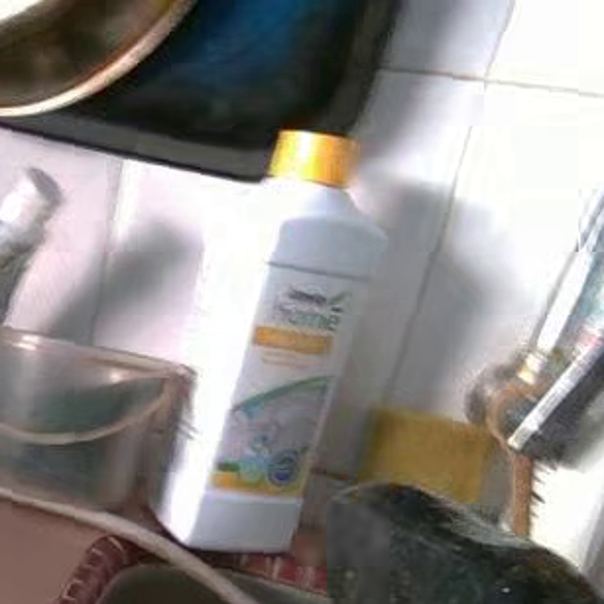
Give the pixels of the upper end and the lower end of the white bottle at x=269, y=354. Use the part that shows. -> x=324, y=134 and x=220, y=554
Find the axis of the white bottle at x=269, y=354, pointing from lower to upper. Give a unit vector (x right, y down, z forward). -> [0.21, -0.98, -0.04]
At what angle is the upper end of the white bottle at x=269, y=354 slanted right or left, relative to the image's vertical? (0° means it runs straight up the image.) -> 14 degrees right
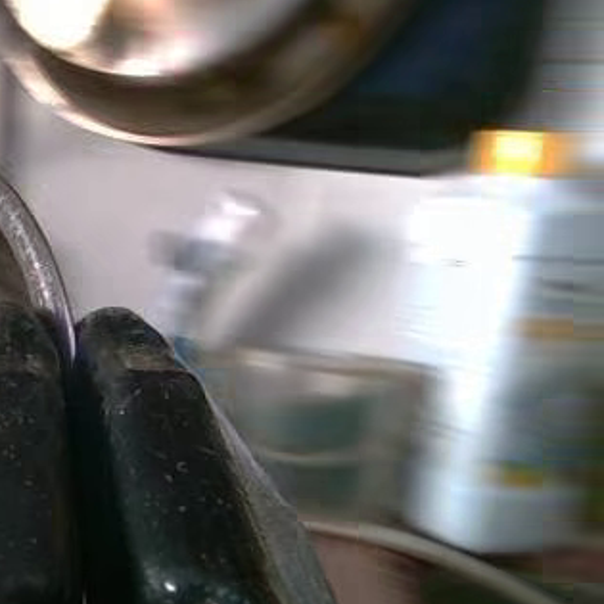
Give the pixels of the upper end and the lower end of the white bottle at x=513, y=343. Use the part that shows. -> x=519, y=131 and x=506, y=558
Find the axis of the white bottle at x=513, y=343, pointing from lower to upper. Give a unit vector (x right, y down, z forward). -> [0.01, -1.00, -0.09]
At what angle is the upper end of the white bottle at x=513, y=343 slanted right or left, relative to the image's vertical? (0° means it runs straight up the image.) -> 2 degrees right
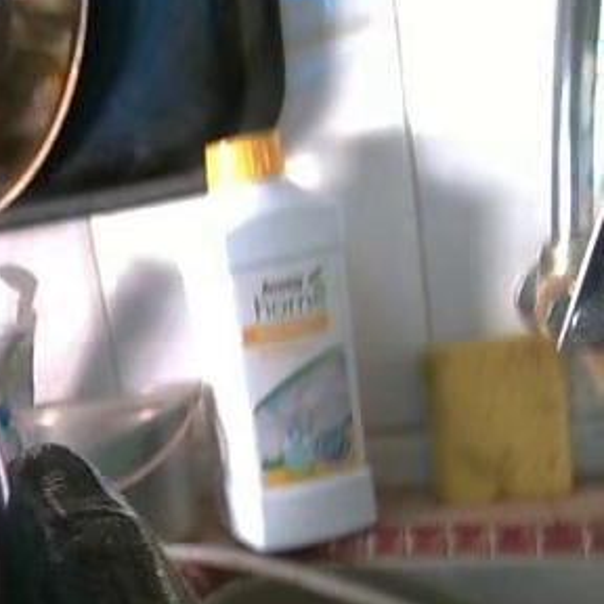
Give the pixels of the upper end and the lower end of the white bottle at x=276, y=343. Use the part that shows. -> x=244, y=135 and x=307, y=547
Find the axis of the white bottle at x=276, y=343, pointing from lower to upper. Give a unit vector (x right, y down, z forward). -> [-0.16, -0.98, -0.11]
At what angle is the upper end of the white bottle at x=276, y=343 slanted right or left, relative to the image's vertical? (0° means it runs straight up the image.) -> 9 degrees left
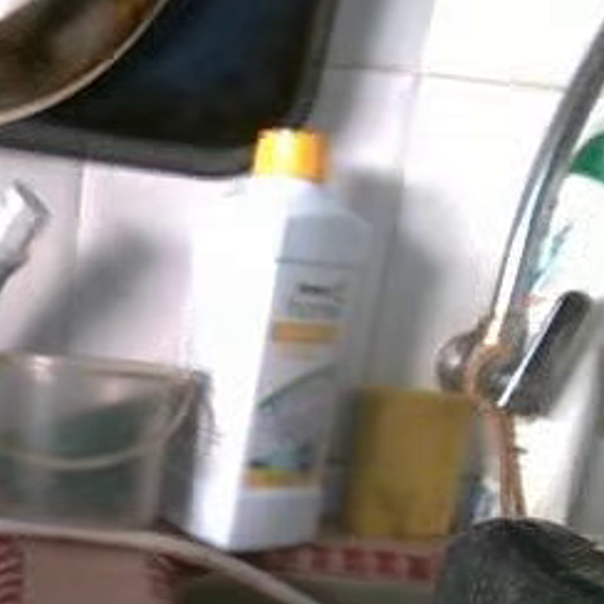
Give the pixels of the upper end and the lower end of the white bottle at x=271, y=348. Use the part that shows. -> x=294, y=131 and x=249, y=552
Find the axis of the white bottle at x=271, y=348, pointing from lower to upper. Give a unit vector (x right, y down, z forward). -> [0.09, -1.00, -0.03]
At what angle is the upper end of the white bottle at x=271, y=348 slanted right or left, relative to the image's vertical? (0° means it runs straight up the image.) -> 6 degrees right
